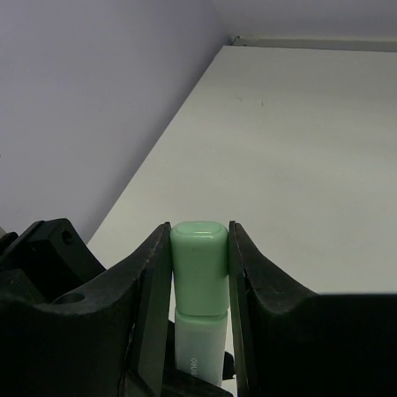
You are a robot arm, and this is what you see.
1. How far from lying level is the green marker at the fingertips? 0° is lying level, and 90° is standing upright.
48 degrees.
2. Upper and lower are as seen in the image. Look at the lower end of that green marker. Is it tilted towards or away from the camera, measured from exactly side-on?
Away.
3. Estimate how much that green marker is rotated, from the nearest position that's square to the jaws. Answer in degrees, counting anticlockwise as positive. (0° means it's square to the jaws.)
-2
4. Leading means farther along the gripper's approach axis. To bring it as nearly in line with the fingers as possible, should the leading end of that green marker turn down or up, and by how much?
Turn it down by 64 degrees.
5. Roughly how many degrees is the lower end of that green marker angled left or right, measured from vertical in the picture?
0 degrees.
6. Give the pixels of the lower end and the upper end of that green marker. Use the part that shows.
column 200, row 385 and column 200, row 221
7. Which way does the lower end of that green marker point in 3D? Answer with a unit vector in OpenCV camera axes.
(0.00, 0.90, 0.44)
